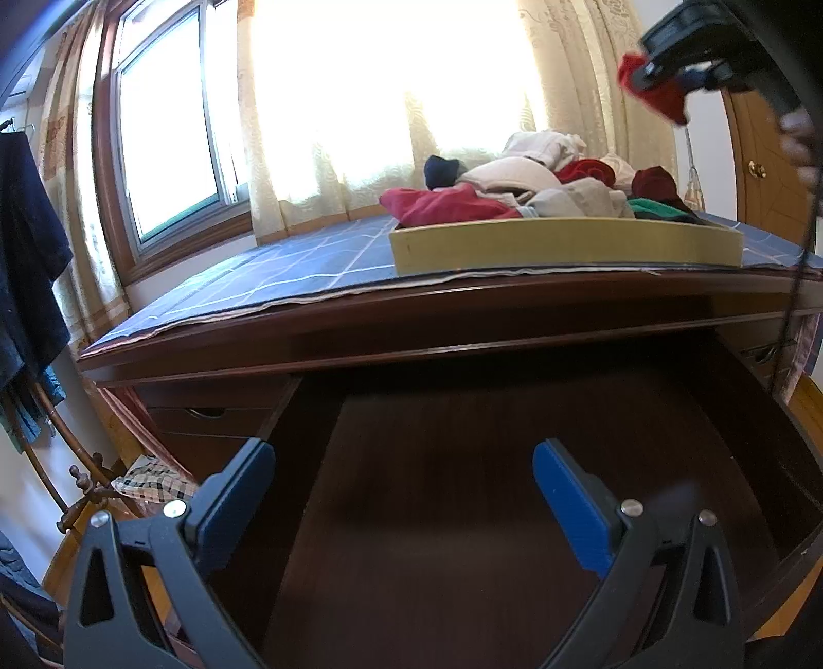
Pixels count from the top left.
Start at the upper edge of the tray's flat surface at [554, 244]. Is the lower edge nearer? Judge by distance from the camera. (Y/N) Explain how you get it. Normal (right, down, forward): (-0.10, 0.51, -0.85)
Result: N
